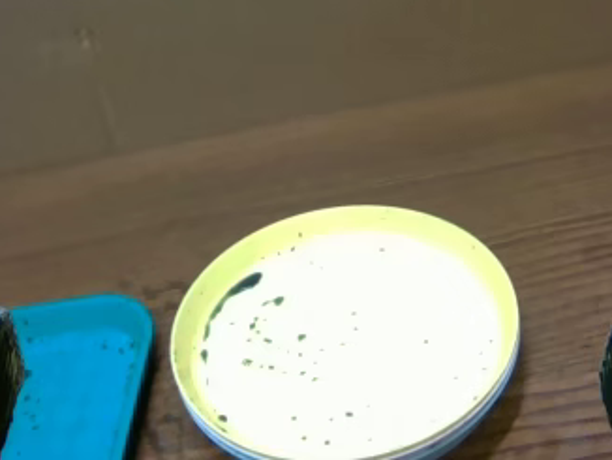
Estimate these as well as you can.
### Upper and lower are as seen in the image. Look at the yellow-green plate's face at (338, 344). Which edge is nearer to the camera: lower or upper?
the lower edge

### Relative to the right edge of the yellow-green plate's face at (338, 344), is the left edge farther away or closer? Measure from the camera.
farther away

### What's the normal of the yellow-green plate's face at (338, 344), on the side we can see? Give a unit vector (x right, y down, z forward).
(-0.16, -0.80, -0.58)

